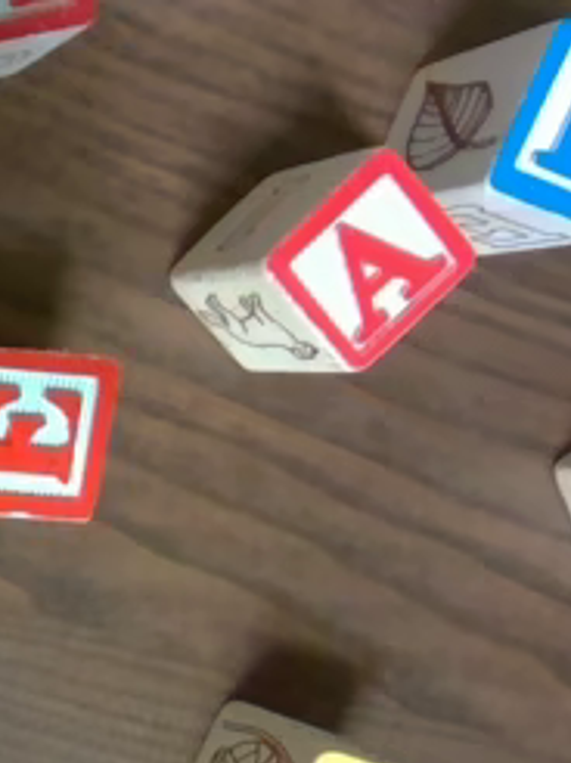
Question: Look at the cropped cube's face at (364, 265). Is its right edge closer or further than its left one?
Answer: Further

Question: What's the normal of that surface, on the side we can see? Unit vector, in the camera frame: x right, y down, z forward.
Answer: [0.58, 0.06, -0.81]

